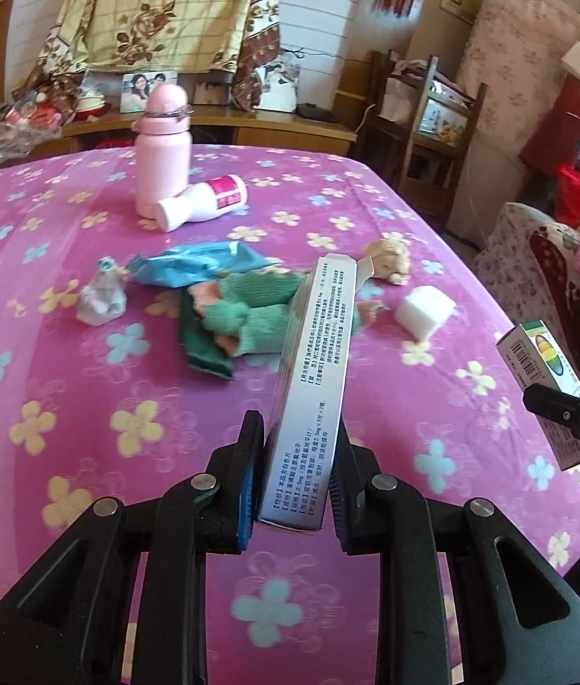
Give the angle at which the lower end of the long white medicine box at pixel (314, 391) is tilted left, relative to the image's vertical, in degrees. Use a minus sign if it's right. 9
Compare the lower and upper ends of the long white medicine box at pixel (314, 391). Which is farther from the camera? Upper.
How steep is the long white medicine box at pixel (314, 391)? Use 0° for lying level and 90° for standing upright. 9 degrees.
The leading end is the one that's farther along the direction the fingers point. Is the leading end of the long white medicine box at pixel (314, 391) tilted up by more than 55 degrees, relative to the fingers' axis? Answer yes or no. No.
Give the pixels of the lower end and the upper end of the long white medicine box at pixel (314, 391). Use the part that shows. (291, 530) and (333, 252)
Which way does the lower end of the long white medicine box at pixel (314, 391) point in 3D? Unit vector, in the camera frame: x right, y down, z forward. [-0.17, 0.81, -0.56]
